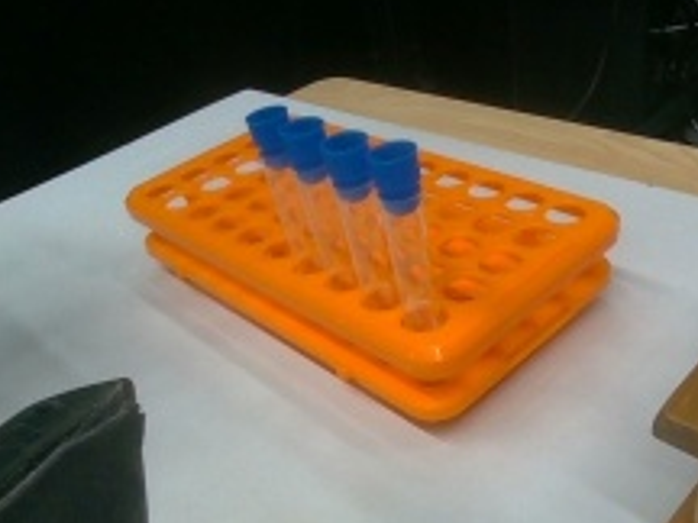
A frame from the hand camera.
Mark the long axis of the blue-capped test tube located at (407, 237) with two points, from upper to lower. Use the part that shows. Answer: (390, 142) and (423, 329)
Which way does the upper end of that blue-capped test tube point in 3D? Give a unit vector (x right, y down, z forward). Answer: x=-0.20, y=-0.80, z=-0.57
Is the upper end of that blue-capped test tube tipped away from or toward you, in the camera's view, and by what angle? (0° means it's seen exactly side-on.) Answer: 34 deg toward
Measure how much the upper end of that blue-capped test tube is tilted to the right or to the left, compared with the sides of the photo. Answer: 10 deg left
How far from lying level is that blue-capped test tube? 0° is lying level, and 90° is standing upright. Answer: 87 deg
